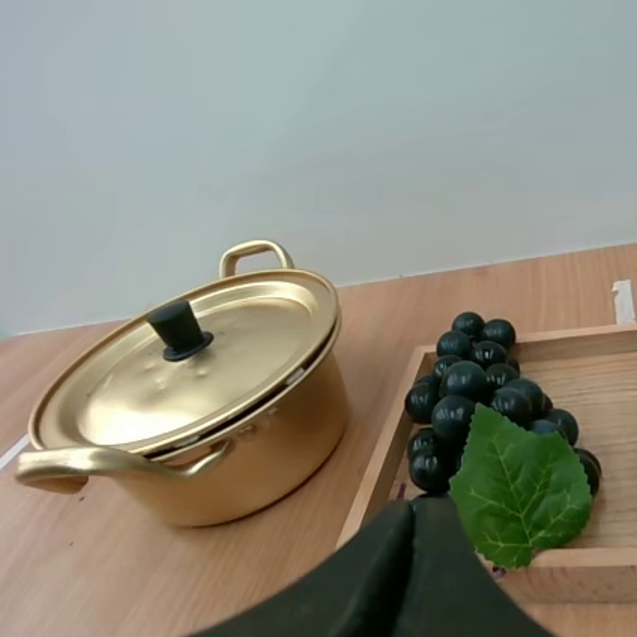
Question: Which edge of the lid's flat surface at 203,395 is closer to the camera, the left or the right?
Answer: right

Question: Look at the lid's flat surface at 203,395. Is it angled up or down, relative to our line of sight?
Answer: up

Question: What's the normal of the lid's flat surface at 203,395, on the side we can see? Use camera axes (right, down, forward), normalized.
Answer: [-0.37, -0.82, -0.44]

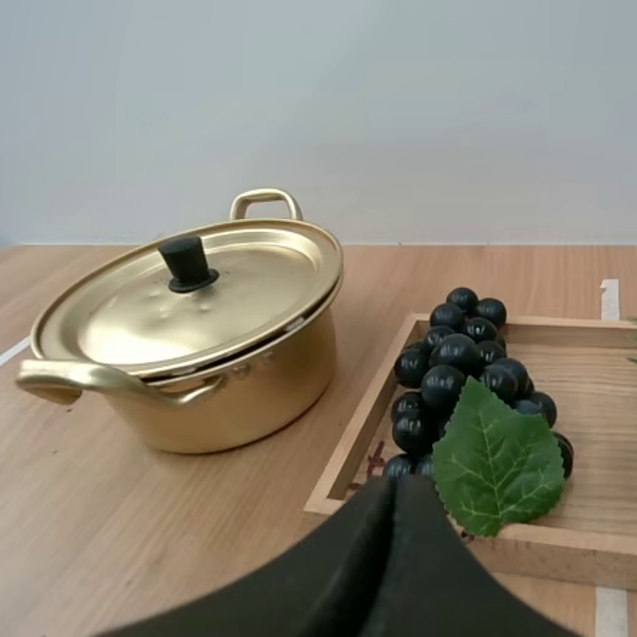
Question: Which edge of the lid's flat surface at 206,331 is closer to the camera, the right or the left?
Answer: right

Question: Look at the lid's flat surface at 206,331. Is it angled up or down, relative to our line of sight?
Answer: up

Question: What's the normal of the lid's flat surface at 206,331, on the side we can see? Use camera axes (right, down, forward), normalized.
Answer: [-0.25, -0.82, -0.51]

